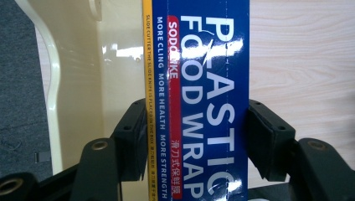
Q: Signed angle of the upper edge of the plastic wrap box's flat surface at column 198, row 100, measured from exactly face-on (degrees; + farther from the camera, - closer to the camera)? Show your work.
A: Normal (right, down, forward): [0.11, 0.06, -0.99]
Result: -3
